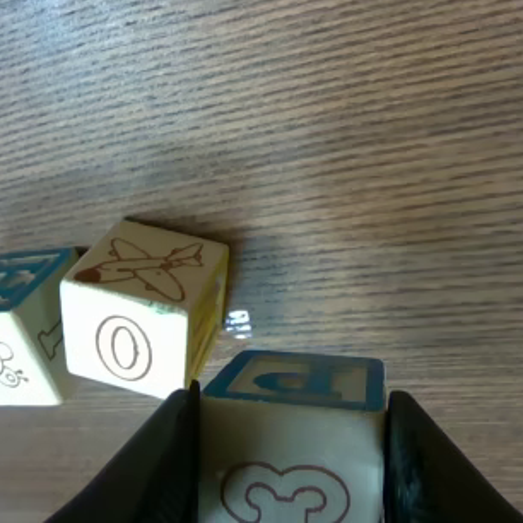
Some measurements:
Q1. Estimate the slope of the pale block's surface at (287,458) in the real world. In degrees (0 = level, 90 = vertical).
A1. 23 deg

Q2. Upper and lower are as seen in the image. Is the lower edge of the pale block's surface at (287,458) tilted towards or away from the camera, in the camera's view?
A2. away

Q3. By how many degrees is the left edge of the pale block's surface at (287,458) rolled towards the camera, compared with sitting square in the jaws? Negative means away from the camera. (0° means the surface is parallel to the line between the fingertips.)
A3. -8

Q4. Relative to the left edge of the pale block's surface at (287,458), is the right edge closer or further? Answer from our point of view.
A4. closer

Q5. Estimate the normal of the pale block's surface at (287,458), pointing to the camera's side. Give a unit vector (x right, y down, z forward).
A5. (-0.21, 0.17, -0.96)

